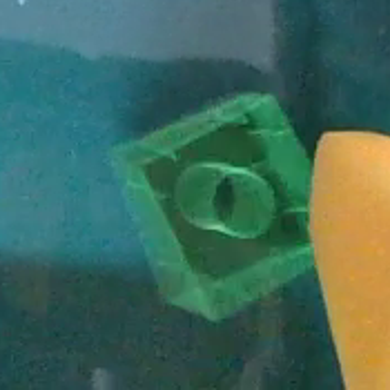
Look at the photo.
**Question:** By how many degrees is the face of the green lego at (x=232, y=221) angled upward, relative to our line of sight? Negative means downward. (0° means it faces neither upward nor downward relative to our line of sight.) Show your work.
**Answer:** Normal (right, down, forward): [0.08, -0.27, -0.96]
Result: 14

